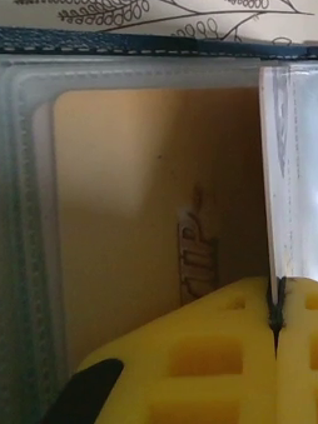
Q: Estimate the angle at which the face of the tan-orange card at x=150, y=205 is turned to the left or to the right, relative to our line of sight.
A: 33° right
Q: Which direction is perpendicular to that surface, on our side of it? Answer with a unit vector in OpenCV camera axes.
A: x=0.55, y=0.12, z=-0.82
